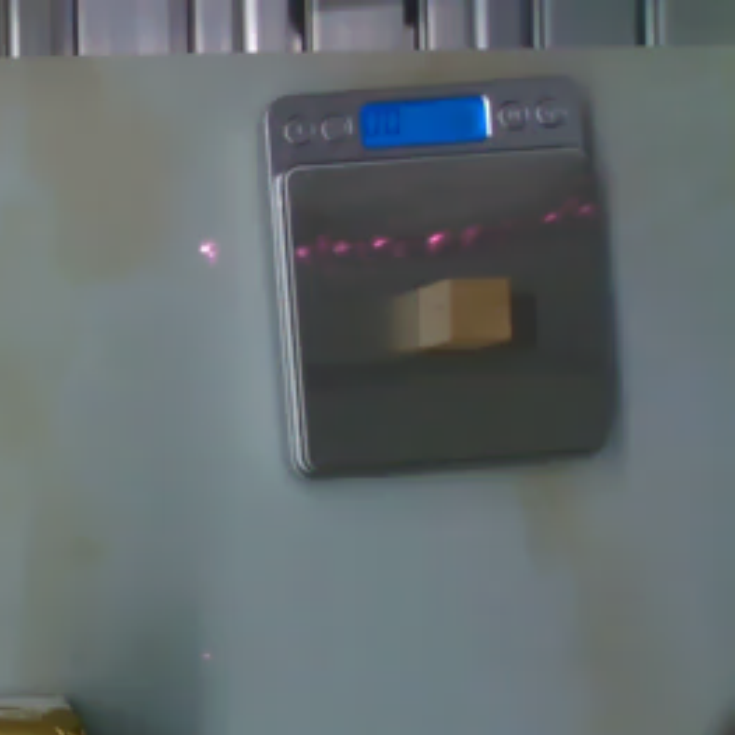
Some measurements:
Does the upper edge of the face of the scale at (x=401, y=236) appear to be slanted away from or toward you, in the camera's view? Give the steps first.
Normal (right, down, forward): x=0.42, y=-0.10, z=-0.90
Result: Away
